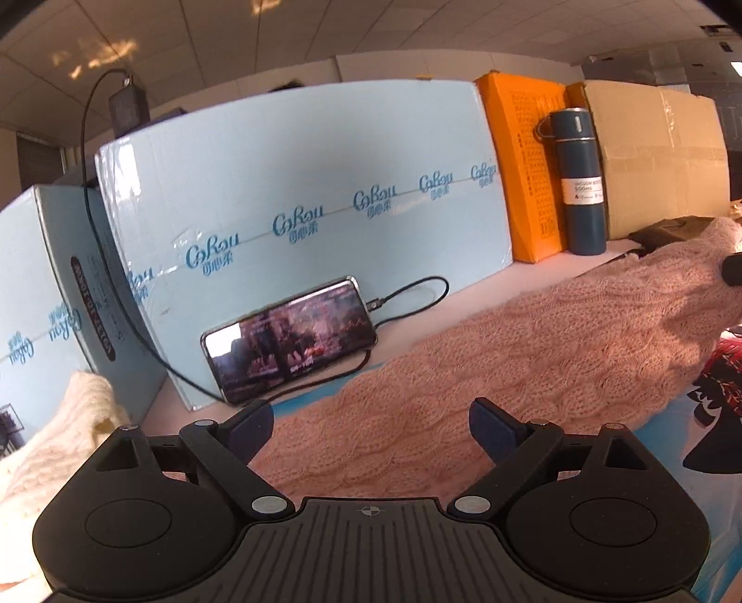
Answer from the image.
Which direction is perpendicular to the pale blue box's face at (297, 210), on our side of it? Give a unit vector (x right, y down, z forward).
x=0.47, y=0.15, z=-0.87
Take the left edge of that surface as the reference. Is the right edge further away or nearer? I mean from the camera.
Further away
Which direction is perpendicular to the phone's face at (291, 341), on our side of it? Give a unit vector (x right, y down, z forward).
x=0.32, y=-0.13, z=-0.94
